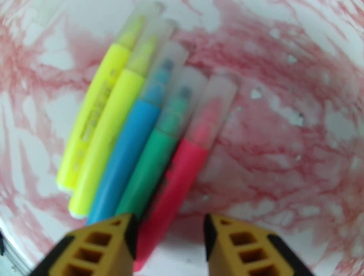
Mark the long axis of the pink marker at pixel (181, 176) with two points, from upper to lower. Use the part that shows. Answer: (228, 77) and (130, 268)
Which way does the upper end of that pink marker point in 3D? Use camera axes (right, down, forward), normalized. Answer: x=0.44, y=-0.90, z=0.01
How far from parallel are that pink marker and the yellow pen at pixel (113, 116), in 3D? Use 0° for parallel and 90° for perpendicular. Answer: 2°
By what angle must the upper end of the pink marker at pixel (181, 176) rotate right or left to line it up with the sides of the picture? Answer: Turn it 27° left
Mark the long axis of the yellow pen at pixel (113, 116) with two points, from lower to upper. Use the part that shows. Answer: (78, 219) and (164, 18)
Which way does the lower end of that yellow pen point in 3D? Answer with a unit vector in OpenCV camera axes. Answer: x=-0.41, y=0.91, z=0.02
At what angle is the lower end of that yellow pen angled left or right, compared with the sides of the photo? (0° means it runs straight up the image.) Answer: 23° left
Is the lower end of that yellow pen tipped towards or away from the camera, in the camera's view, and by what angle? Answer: 5° away from the camera
